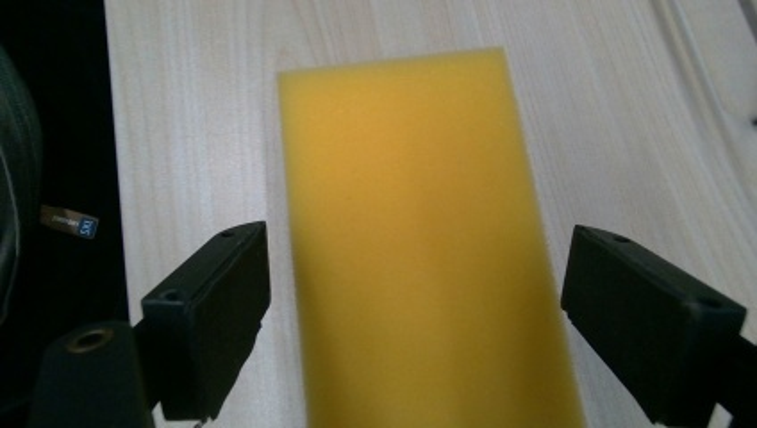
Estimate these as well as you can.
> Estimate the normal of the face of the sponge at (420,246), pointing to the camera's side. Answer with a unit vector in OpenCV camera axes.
x=0.01, y=-0.21, z=-0.98
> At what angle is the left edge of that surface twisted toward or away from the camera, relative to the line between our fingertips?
0 deg.
